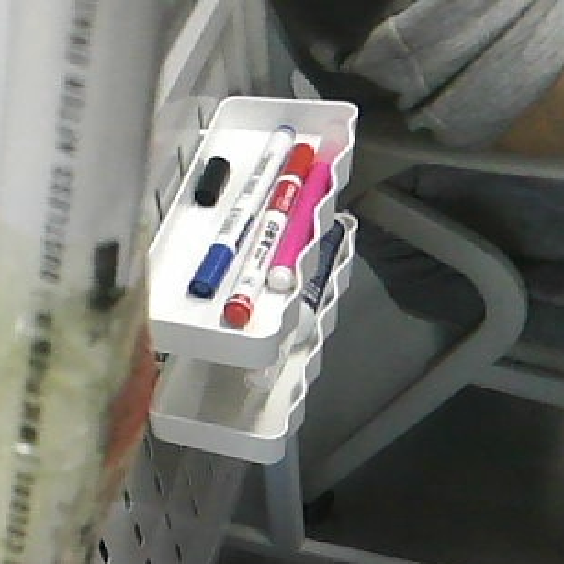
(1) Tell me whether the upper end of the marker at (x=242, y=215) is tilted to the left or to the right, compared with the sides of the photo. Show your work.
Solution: Ends: upper (x=290, y=127); lower (x=197, y=297)
Result: Right
